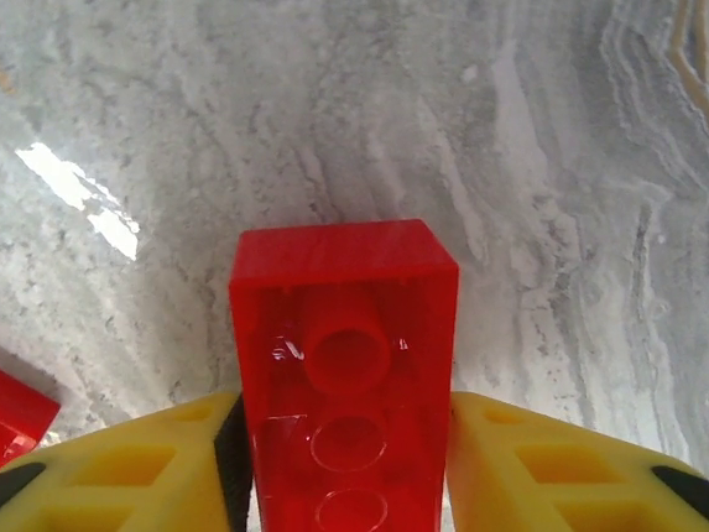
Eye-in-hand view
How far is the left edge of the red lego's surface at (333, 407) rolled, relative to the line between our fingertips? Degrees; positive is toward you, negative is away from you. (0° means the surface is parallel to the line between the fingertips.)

5

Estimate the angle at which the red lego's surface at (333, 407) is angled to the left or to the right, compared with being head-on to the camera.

right by 5 deg

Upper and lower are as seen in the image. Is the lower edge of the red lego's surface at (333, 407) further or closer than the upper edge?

further

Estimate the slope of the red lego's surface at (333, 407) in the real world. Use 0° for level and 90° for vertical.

3 deg

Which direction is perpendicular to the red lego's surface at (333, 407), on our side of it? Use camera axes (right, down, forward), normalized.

(0.11, 0.38, -0.92)

